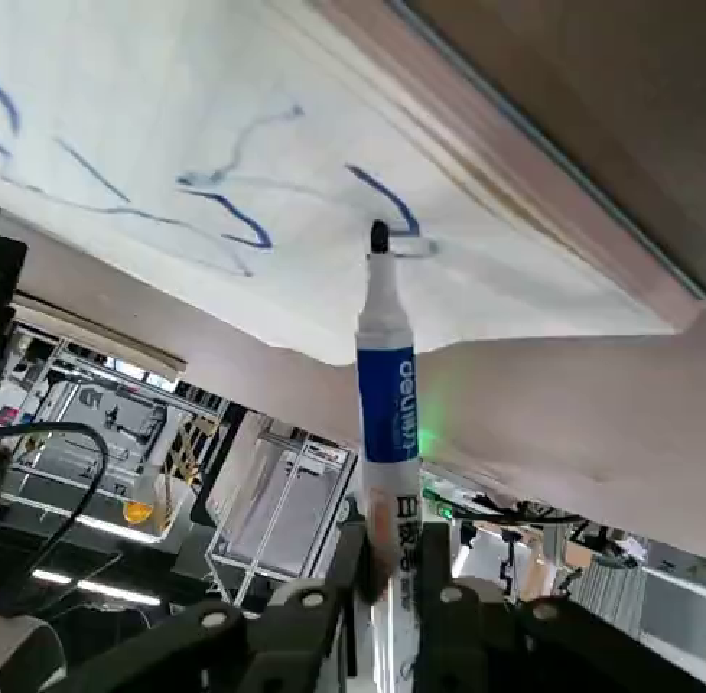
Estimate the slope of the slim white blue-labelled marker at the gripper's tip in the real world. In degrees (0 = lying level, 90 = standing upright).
56°
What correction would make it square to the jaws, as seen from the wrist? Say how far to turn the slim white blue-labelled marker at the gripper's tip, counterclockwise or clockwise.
turn it CW by 2°
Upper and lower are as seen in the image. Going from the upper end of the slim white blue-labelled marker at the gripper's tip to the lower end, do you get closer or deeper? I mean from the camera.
deeper
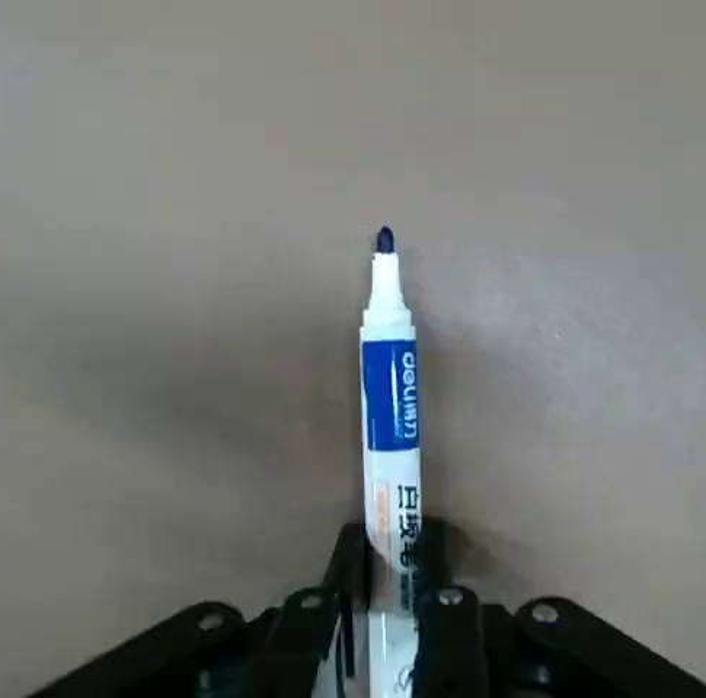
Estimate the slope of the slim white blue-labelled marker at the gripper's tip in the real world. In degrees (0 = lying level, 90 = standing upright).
1°
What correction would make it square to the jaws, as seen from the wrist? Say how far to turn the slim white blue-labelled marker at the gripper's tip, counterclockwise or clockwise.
turn it CW by 1°
